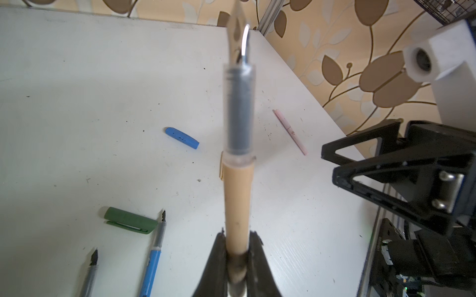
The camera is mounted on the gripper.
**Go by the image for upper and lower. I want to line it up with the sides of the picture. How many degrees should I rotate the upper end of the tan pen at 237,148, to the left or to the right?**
0 degrees.

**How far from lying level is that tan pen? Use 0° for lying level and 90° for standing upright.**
48 degrees.

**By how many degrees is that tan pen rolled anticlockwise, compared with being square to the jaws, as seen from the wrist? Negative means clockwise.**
0

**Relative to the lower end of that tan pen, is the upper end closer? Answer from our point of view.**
Yes.

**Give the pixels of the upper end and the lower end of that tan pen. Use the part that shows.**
238,0 and 237,296

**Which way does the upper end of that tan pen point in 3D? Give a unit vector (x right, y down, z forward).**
[0.00, -0.92, -0.39]

